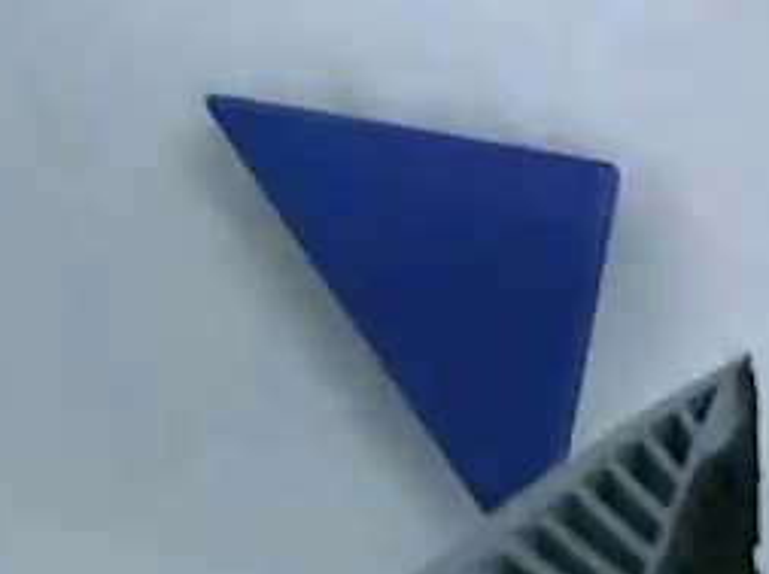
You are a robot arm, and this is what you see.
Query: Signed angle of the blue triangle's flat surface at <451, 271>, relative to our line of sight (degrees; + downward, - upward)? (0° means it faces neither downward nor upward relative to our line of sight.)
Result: 0
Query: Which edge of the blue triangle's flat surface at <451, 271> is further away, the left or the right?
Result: The left edge
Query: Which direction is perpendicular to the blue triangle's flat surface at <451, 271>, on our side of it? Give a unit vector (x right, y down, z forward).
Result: x=-0.27, y=0.01, z=-0.96
